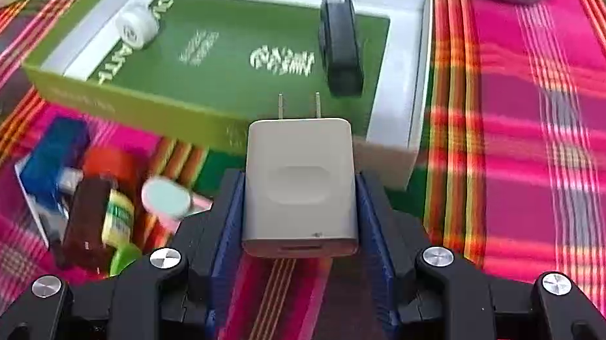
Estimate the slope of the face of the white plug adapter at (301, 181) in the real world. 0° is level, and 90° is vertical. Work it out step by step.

Normal (right, down, forward): x=-0.06, y=-0.43, z=-0.90
Up: x=-0.05, y=-0.52, z=-0.85
Result: 6 deg

